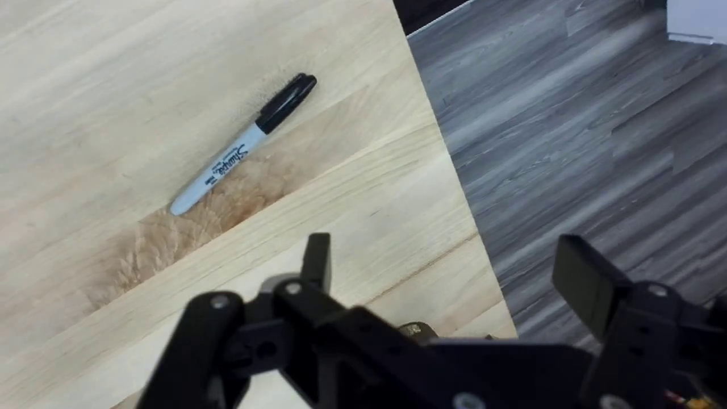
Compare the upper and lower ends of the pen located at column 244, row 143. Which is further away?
lower

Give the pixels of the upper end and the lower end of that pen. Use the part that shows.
column 311, row 74 and column 174, row 215

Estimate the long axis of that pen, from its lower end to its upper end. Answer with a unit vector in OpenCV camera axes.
[0.71, -0.70, -0.08]

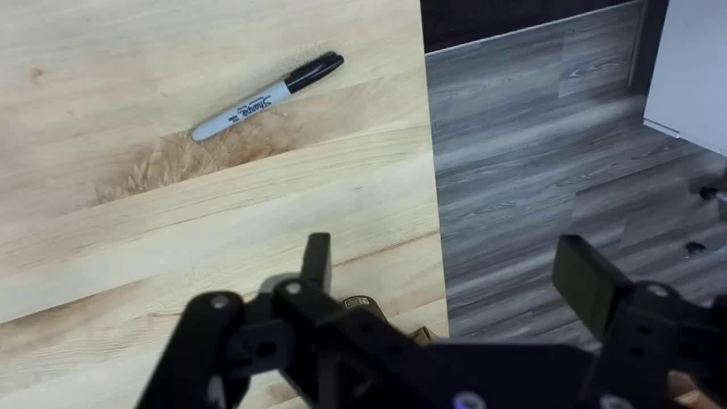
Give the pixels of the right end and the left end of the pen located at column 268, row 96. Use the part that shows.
column 342, row 56 and column 191, row 138

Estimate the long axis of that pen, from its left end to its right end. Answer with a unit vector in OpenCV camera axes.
[0.88, -0.48, 0.00]

